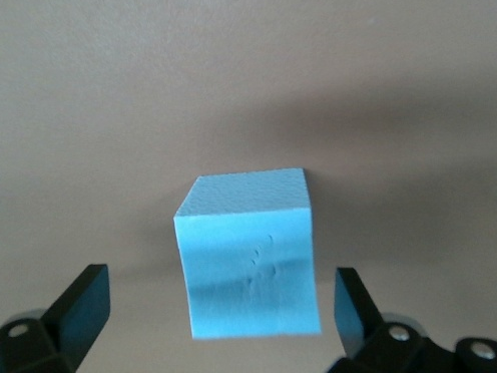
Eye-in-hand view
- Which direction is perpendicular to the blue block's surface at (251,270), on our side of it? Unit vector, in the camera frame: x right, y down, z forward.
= (-0.08, 0.26, -0.96)
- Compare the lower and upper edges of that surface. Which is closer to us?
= upper
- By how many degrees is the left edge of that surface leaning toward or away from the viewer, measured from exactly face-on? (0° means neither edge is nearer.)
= 5° away
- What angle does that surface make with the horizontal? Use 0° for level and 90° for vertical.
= 3°
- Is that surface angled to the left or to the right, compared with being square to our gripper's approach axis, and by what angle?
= 5° left
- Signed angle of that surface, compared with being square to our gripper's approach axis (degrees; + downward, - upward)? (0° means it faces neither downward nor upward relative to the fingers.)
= 1
